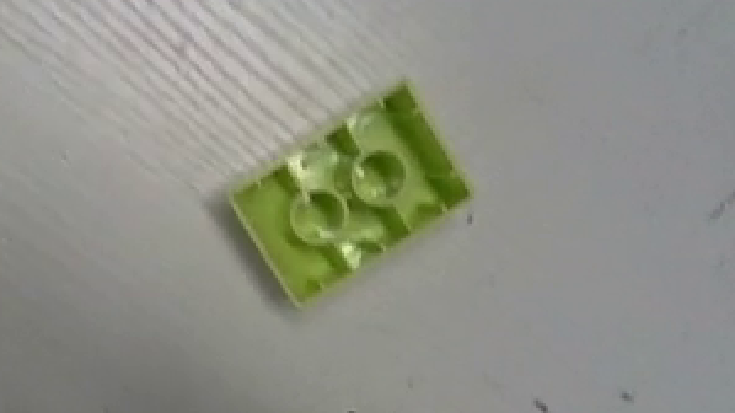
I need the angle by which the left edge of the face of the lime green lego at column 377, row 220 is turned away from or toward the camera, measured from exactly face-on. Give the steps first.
Normal (right, down, forward): [0.17, 0.00, -0.99]
Result: 10 degrees toward the camera.

